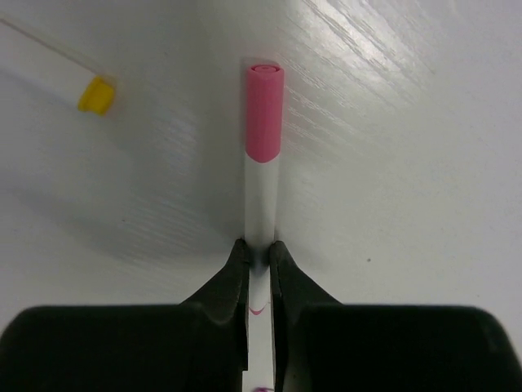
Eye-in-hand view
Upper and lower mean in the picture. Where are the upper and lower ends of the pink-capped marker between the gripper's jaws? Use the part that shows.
265,64 and 258,314
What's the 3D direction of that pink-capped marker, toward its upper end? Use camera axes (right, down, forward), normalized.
(0.02, -0.82, -0.57)
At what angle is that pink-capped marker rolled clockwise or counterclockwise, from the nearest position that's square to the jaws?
2° clockwise
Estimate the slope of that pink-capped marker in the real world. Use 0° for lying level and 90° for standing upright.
1°
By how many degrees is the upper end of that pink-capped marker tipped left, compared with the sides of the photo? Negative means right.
-2
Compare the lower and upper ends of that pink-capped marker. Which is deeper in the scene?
lower
